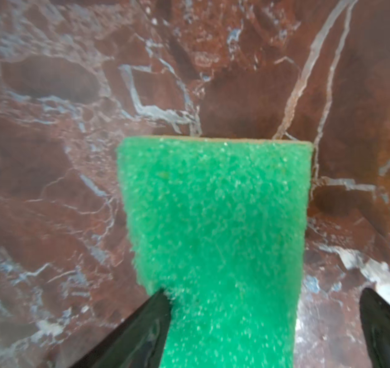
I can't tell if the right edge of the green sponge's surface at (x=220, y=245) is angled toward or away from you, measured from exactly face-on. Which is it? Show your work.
Normal (right, down, forward): x=-0.31, y=0.26, z=-0.91
Result: toward me
